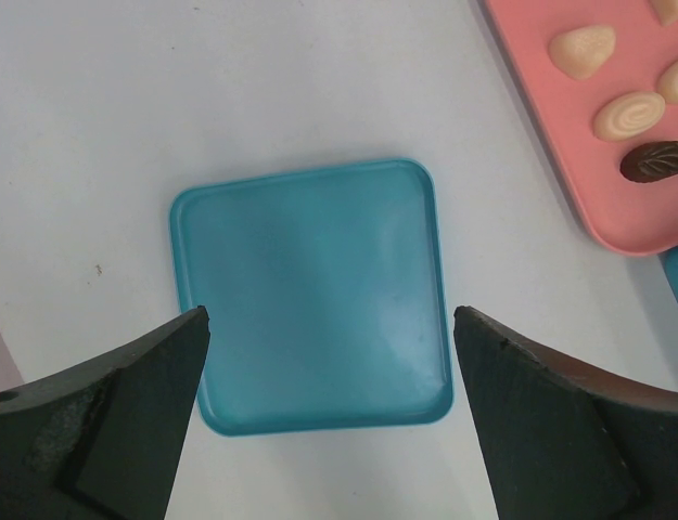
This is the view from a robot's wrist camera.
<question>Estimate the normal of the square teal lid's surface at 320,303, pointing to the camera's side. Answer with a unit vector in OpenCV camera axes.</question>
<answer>(-0.09, 0.13, -0.99)</answer>
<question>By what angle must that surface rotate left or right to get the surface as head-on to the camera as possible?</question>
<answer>Turn it right by 8°</answer>
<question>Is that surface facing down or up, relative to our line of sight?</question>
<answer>Down</answer>
